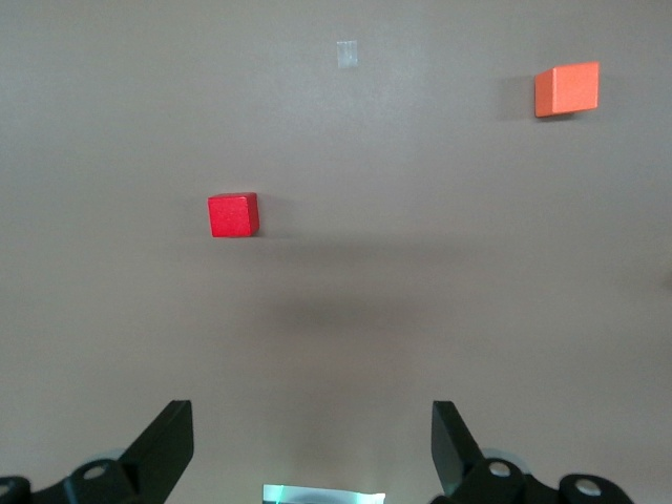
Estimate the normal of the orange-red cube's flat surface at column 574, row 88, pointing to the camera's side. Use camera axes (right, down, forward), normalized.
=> [-0.07, 0.24, -0.97]
